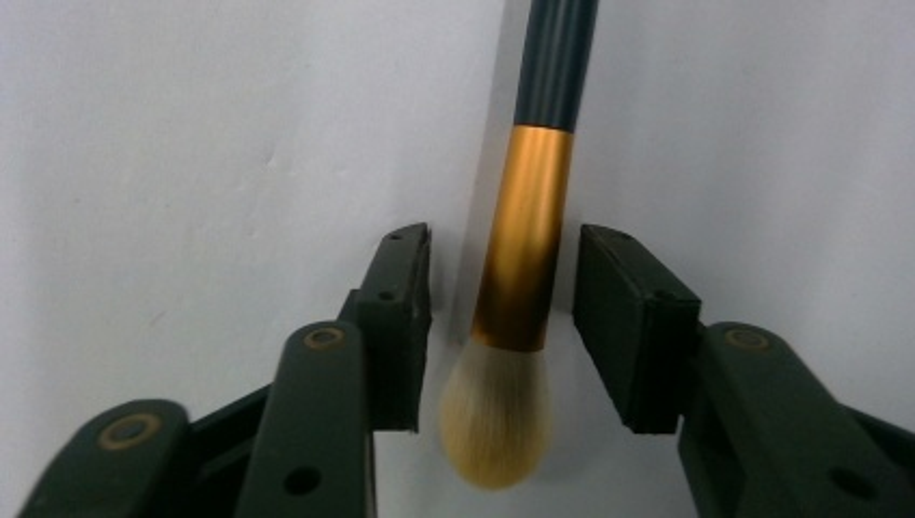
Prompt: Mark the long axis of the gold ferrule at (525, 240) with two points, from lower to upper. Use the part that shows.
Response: (502, 349) and (549, 128)

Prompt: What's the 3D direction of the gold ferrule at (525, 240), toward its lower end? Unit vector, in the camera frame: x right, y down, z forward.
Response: [-0.19, 0.97, 0.15]

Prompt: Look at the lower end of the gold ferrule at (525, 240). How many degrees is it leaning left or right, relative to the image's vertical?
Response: Left by 12°

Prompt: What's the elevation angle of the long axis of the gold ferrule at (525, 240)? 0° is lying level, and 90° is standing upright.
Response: 4°

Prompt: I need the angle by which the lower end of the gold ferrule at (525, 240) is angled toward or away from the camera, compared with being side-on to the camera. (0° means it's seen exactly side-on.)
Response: Away by 5°

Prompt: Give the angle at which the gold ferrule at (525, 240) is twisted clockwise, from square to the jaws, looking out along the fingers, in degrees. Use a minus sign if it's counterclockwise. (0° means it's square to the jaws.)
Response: 11

